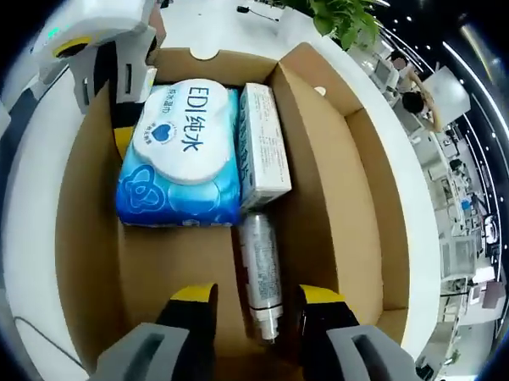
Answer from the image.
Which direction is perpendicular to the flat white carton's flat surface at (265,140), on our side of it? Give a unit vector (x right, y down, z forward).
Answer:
(0.29, -0.35, -0.89)
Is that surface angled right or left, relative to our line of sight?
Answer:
Right
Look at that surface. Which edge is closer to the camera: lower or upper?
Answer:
The lower edge
